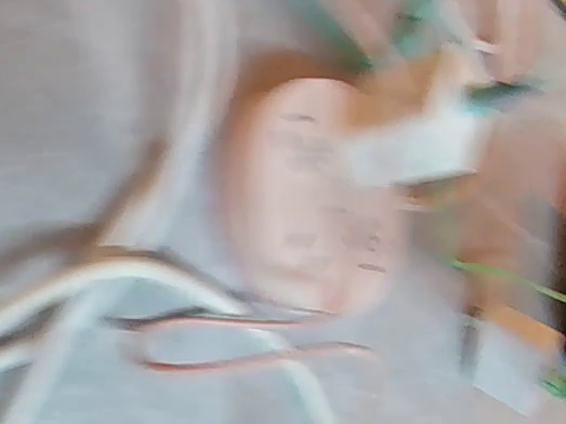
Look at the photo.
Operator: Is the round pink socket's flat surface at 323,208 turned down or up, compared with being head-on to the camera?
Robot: up
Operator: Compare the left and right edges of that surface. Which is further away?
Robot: right
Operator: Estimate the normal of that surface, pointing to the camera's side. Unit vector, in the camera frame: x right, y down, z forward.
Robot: [0.70, -0.10, -0.71]
